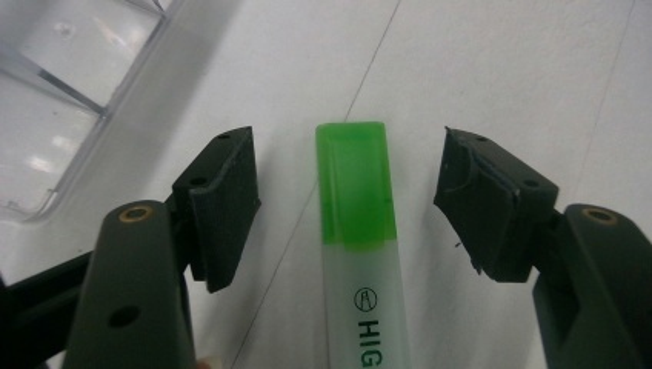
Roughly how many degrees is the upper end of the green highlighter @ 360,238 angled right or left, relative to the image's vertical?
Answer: left by 4 deg
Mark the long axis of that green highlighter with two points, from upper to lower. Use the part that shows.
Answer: 351,121 and 369,368
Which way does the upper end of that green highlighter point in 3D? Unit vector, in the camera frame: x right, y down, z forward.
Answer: x=-0.06, y=-0.99, z=0.14
